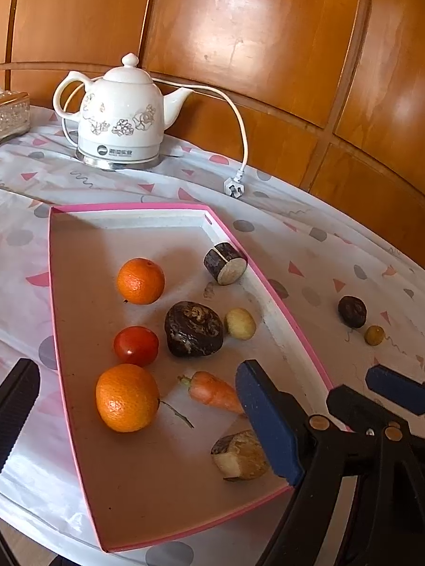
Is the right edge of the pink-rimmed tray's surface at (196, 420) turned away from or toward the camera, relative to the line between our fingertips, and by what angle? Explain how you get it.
Normal (right, down, forward): x=0.32, y=-0.70, z=-0.64
Line between the fingertips: x=0.96, y=0.01, z=0.27
Result: 8° away
